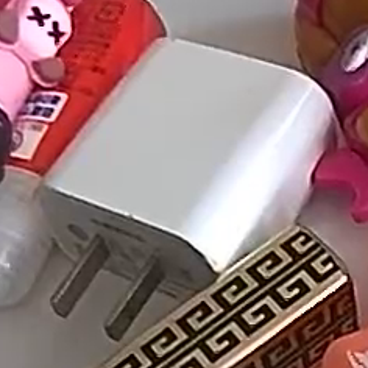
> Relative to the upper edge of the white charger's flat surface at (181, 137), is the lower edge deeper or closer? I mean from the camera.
closer
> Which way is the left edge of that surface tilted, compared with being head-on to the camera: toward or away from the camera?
away
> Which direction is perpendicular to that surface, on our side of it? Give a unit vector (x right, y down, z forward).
[-0.18, -0.60, -0.78]
